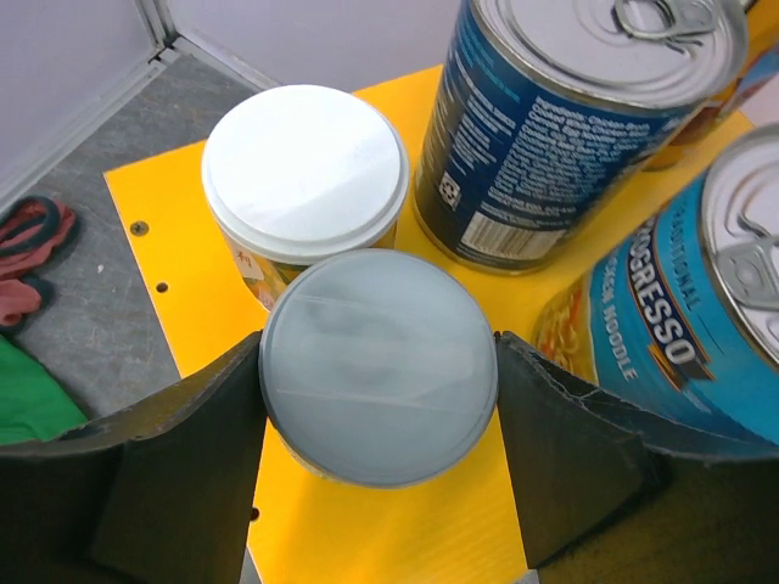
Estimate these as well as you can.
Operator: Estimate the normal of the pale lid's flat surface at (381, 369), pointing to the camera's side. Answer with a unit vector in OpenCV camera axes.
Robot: x=0.12, y=-0.35, z=-0.93
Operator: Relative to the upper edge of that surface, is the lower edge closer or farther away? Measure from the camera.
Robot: Closer.
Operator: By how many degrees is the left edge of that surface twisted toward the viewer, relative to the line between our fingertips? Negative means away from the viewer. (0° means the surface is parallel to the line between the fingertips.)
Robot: 7
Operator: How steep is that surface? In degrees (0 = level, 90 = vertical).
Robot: 2 degrees.
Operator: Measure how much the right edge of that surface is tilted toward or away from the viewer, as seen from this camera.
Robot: 6 degrees away.
